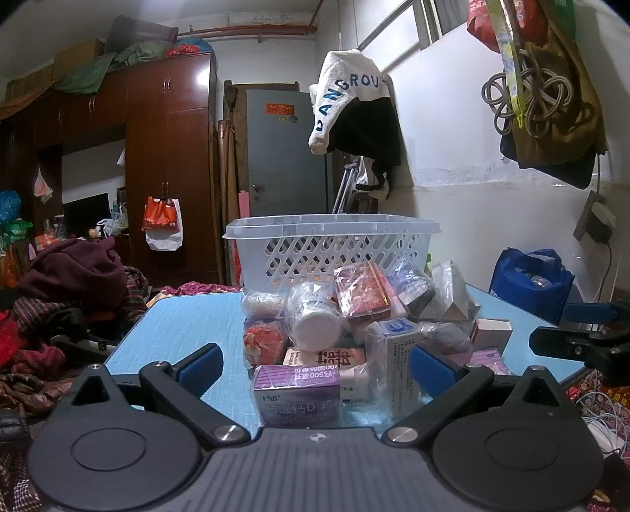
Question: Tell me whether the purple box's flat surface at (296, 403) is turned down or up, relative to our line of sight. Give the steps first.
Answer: Normal (right, down, forward): x=0.04, y=0.18, z=-0.98
Result: down

